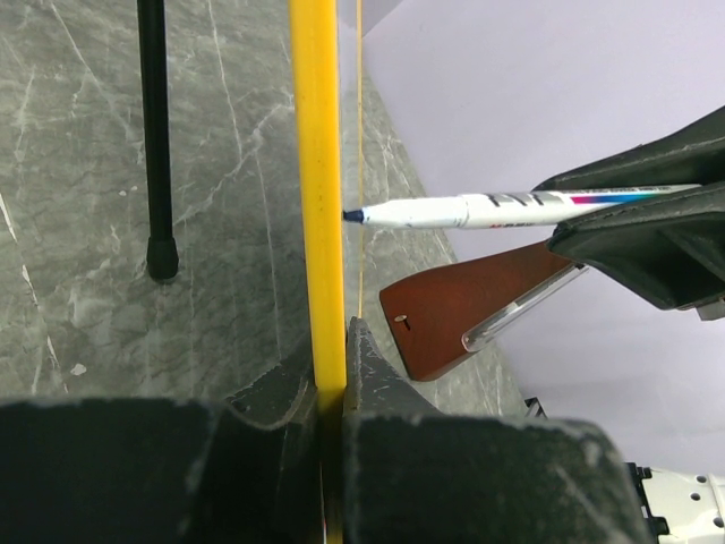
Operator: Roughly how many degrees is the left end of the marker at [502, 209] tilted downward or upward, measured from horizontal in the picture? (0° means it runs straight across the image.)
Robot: 5 deg downward
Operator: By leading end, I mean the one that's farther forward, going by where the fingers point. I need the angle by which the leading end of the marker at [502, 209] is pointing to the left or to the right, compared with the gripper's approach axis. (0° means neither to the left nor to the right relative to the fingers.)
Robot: 74 deg to the right
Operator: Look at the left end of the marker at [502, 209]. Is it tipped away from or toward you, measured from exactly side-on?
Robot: Toward me
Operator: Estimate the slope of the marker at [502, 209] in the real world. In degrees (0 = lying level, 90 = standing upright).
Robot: 38 deg
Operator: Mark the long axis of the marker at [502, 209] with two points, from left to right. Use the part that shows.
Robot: [343, 221] and [699, 193]
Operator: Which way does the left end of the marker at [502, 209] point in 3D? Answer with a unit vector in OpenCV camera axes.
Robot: (-0.95, 0.11, -0.28)
